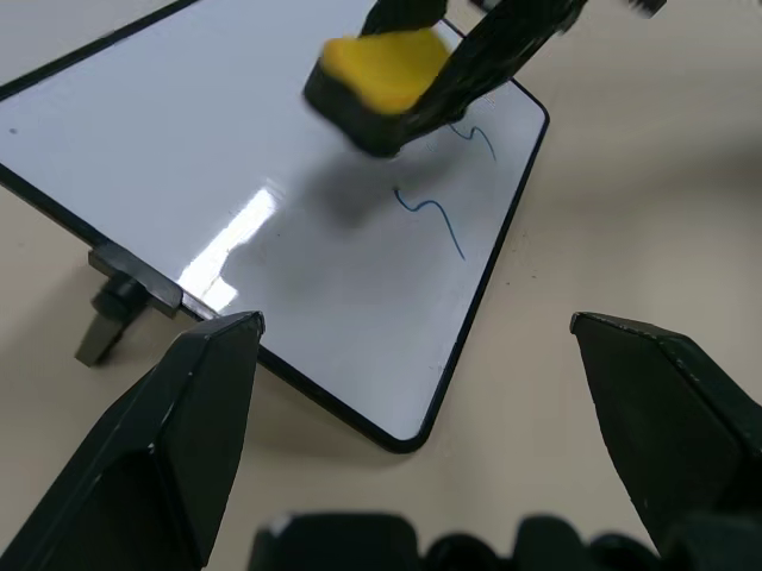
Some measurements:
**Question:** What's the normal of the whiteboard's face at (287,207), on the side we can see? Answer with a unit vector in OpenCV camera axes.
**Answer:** (0.49, -0.39, -0.78)

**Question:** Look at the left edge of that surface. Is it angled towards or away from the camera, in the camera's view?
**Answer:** towards

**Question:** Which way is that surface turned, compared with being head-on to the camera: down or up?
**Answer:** up

